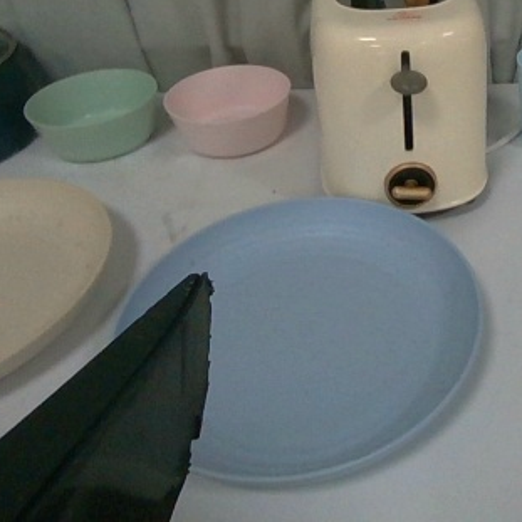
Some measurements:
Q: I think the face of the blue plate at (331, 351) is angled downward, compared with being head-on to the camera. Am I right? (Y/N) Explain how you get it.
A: Normal (right, down, forward): [-0.16, -0.74, -0.65]
Result: N
